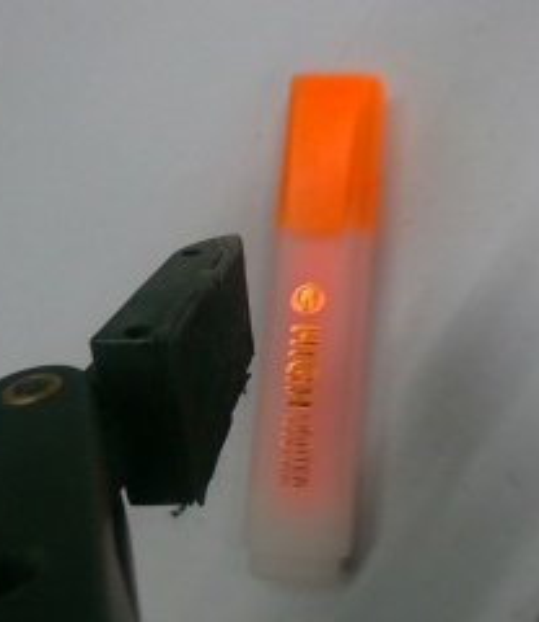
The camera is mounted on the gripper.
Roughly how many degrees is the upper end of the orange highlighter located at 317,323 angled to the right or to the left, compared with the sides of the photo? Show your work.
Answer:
Ends: upper 339,72; lower 296,581
Result: 5 deg right
